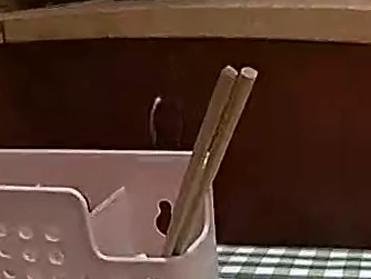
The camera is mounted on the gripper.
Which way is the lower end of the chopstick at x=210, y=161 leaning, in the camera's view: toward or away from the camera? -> Away
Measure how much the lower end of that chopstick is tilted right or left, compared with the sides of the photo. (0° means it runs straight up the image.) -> 24 deg left
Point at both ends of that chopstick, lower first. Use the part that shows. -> x=169, y=256 and x=252, y=67
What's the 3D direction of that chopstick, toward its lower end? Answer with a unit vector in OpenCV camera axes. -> [-0.26, 0.67, 0.70]
